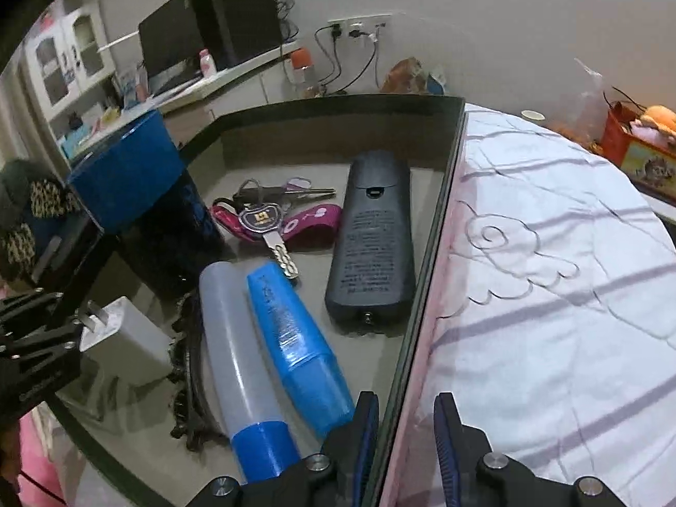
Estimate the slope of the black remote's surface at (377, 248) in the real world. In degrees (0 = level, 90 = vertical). 6°.
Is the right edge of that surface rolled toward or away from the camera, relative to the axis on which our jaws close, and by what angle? 1° away.
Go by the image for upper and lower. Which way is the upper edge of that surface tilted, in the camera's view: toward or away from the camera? Away.
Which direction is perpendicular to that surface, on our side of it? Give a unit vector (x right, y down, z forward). [-0.16, -0.65, -0.75]
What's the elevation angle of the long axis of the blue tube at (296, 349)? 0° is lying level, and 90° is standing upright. 4°.
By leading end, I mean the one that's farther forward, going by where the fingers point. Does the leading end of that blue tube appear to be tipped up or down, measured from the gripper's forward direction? Up.
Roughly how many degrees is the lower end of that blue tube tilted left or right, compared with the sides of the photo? 27° right.
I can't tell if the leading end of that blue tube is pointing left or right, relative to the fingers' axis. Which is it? Left.
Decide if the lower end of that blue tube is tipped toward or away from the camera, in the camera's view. Toward.
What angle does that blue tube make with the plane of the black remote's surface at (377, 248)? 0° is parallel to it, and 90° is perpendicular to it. 2°.
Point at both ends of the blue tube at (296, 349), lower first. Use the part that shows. (340, 429) and (257, 267)
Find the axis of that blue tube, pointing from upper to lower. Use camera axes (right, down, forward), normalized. [0.44, 0.60, -0.66]
